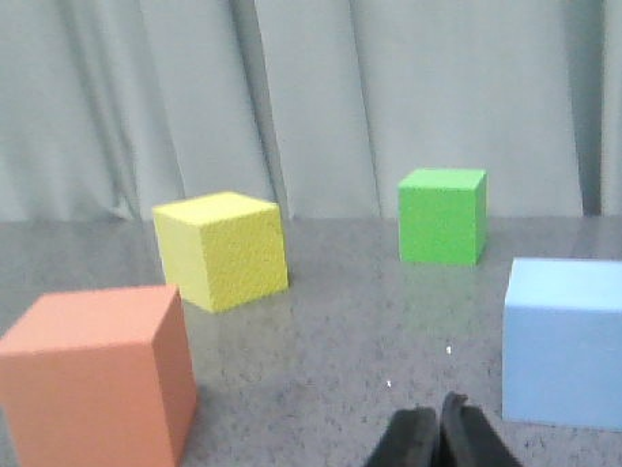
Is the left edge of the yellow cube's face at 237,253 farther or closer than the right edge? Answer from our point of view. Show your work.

Normal (right, down, forward): x=0.60, y=0.19, z=-0.78
Result: closer

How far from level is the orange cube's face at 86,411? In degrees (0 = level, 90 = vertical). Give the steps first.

Normal (right, down, forward): x=-0.01, y=0.28, z=-0.96
Up: x=-0.09, y=-0.95, z=-0.29
Result: 89°

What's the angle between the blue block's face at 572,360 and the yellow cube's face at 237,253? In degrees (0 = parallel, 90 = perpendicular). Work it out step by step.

Normal (right, down, forward): x=-0.37, y=0.28, z=-0.89
Other normal: x=0.60, y=0.19, z=-0.78
Result: 59°

